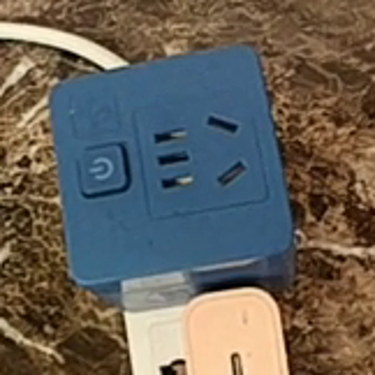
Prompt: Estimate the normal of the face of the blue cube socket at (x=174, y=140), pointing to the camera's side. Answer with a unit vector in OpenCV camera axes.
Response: x=-0.13, y=-0.27, z=-0.95

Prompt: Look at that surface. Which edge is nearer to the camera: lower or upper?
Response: Lower.

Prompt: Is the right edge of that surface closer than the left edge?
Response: Yes.

